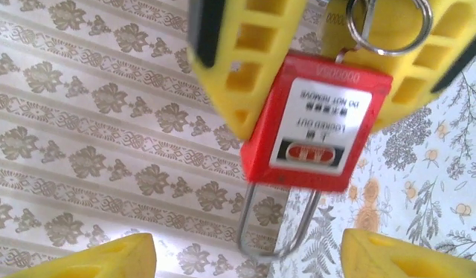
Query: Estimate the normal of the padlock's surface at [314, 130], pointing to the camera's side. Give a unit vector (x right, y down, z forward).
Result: (0.10, 0.43, -0.90)
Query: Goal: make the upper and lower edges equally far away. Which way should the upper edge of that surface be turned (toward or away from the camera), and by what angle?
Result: Turn it away from the camera by 25°
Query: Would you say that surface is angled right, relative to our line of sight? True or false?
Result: True
